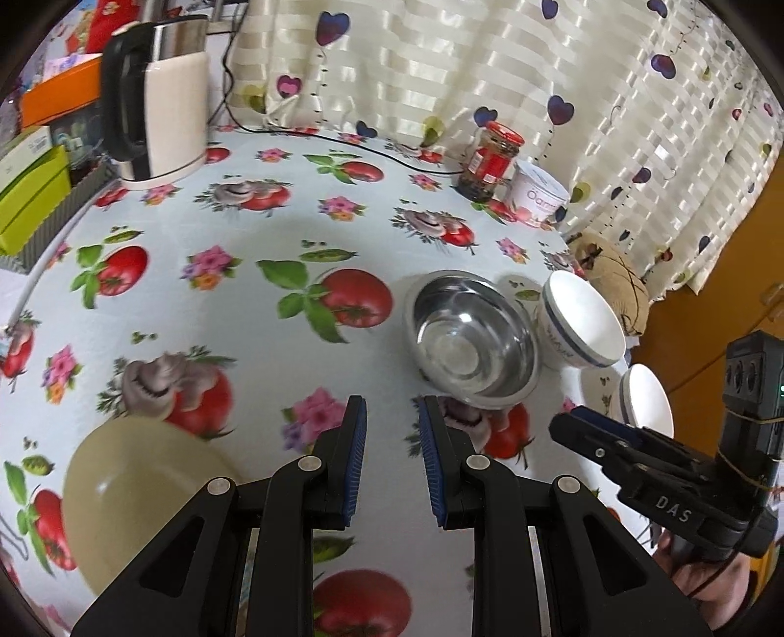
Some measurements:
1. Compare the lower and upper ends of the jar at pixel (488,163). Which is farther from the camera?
The lower end.
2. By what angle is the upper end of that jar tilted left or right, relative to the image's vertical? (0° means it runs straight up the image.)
Right by 30 degrees.
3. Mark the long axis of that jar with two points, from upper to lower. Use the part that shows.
(508,127) and (468,198)
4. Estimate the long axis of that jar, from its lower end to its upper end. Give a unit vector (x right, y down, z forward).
(0.29, -0.55, -0.78)
